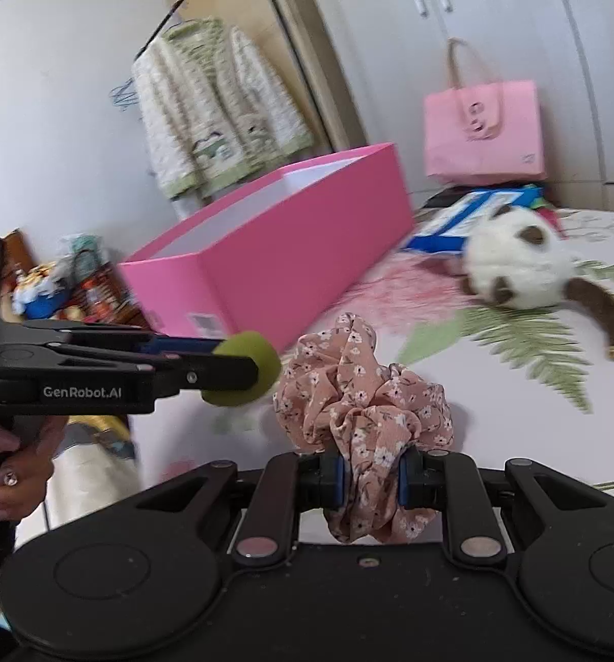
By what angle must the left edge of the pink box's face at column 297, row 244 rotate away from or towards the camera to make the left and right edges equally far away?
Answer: turn it away from the camera by 43 deg
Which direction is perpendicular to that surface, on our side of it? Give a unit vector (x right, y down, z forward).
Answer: (0.70, 0.11, -0.71)
